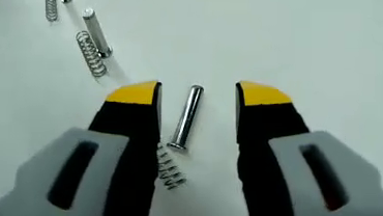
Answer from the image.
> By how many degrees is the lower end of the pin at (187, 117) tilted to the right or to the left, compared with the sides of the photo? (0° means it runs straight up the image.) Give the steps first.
Ends: lower (175, 149); upper (198, 85)
Result: Left by 19°.
